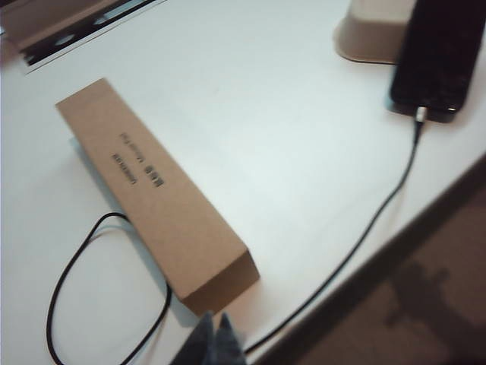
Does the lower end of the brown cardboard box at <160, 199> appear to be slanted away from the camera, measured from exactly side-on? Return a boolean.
false
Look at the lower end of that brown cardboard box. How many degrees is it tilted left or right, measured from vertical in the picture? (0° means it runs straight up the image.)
35 degrees right
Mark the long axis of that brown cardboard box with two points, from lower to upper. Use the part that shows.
<231, 300> and <82, 89>
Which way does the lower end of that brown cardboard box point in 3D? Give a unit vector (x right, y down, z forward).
(0.58, 0.63, -0.51)
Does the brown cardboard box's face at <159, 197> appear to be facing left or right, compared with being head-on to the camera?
left
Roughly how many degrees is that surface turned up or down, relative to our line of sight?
32 degrees up
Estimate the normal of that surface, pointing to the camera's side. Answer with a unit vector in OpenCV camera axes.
(-0.15, -0.54, -0.83)
